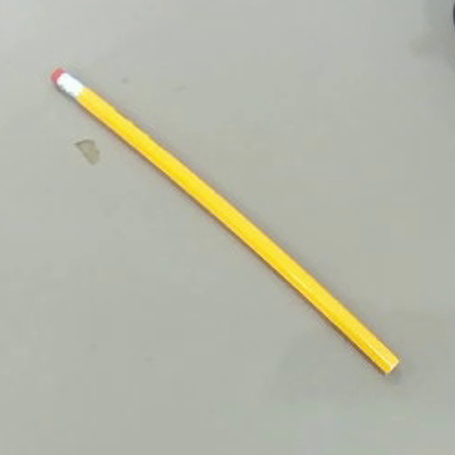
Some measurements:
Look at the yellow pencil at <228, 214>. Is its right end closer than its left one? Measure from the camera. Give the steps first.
Ends: right <393, 368>; left <54, 72>
Axis, left to right (right, down, forward): (0.73, 0.64, -0.24)
Result: yes

